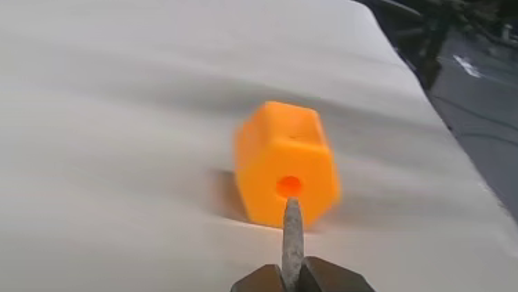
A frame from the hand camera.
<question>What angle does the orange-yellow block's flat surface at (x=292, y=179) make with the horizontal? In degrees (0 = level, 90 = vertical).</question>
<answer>89°</answer>
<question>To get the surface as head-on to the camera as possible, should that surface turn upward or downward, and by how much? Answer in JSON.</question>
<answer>{"turn": "up", "degrees": 30}</answer>
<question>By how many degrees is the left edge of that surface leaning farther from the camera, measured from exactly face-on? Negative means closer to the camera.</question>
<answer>-8</answer>
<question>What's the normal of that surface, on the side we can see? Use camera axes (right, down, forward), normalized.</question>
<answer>x=0.07, y=0.45, z=-0.89</answer>
